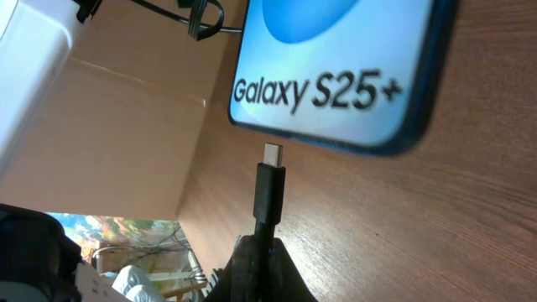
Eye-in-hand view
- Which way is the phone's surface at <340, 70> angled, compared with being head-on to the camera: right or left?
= Left.
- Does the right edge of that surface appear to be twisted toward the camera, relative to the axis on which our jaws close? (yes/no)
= Yes.
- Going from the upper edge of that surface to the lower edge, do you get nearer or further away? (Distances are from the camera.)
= Nearer.
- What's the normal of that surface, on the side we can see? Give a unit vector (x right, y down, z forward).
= x=-0.77, y=-0.13, z=-0.63
